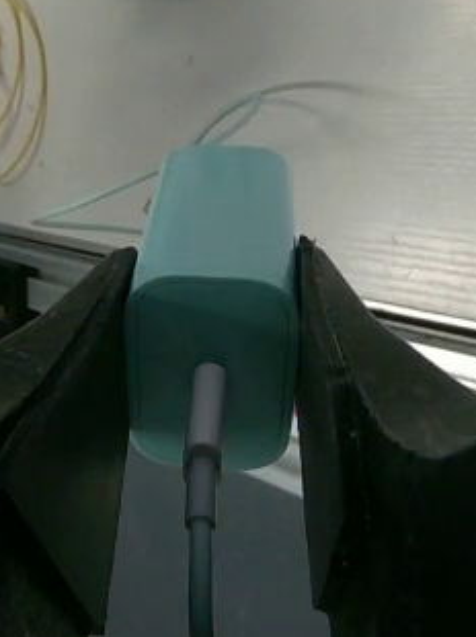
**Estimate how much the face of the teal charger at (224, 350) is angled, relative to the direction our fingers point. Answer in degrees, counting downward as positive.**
-30

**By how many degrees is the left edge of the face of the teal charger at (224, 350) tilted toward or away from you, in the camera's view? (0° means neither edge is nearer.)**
Away from me by 4 degrees.

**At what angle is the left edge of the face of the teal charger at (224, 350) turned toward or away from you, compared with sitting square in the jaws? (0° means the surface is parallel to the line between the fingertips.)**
Away from me by 2 degrees.

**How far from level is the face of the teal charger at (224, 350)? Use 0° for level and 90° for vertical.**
45 degrees.

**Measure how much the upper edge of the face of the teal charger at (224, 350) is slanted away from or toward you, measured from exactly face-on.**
Toward me by 33 degrees.

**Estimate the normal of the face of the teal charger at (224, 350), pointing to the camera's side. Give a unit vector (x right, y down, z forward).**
(-0.05, 0.51, -0.86)

